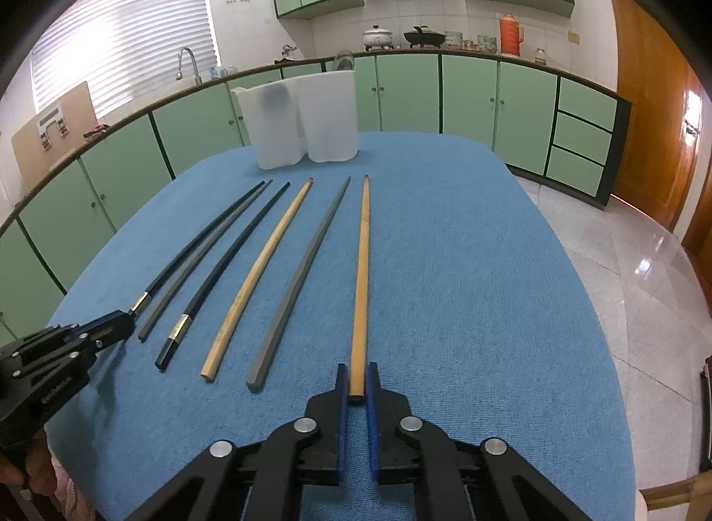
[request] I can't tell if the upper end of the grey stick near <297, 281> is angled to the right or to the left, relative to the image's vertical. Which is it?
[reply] right
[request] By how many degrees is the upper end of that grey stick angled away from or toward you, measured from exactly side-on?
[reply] 50° away
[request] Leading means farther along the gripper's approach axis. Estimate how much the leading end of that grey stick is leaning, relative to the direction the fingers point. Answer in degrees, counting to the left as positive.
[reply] -12
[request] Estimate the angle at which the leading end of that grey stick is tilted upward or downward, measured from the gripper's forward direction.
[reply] 34° up
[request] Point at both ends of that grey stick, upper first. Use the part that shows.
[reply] <350, 176> and <252, 389>
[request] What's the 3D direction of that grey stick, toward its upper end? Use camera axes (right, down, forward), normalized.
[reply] [0.18, -0.64, 0.75]
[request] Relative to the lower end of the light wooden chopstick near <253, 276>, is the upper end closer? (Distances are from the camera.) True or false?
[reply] false
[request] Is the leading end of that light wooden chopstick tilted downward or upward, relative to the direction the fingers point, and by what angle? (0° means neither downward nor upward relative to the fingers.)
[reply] 34° up
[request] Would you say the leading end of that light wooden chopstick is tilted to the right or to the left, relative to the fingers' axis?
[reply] right
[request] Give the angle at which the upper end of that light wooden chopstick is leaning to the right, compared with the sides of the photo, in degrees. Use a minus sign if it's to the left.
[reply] 28
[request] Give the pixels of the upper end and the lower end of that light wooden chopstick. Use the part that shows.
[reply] <312, 178> and <205, 380>
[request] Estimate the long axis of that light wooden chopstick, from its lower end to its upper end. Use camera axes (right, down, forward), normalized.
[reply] [0.13, -0.64, 0.76]
